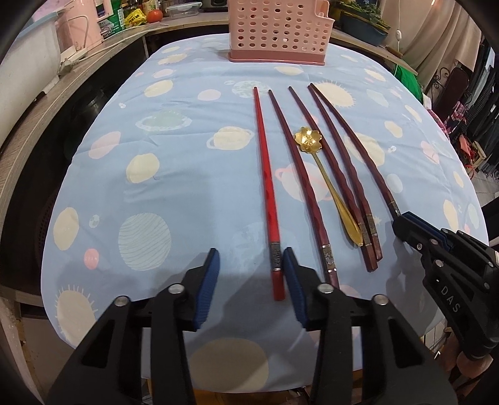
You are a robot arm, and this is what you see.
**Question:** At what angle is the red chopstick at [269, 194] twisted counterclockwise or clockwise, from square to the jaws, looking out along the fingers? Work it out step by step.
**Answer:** Ends: upper [255, 87]; lower [279, 301]
Axis, lower to upper (right, down, forward): [-0.05, -0.90, 0.44]
Fingers: [-0.01, -0.27, 0.96]
Result: counterclockwise by 4°

